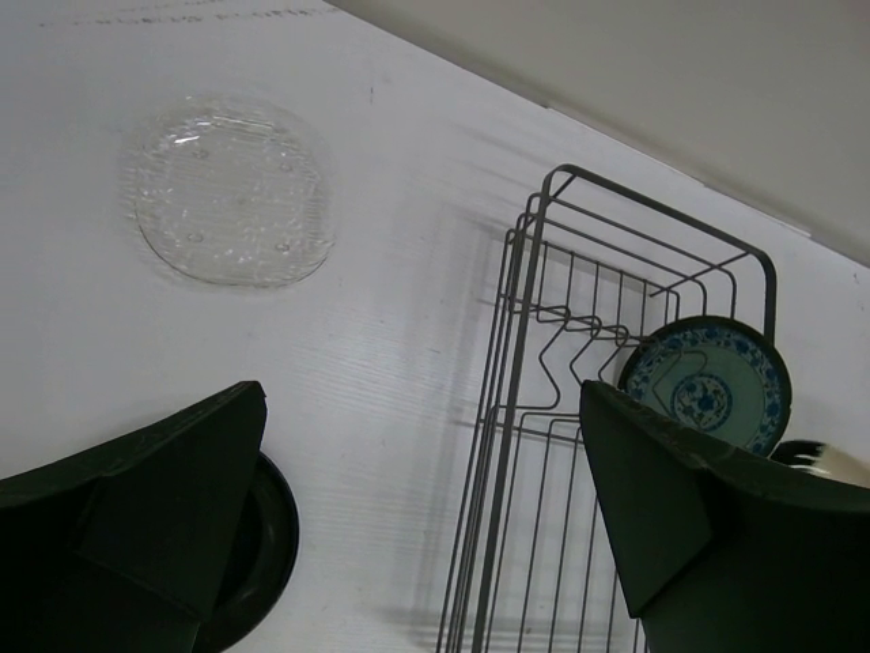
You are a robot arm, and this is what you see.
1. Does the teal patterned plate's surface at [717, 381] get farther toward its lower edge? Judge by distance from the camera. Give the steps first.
Normal (right, down, forward): [-0.72, -0.30, -0.63]
Result: No
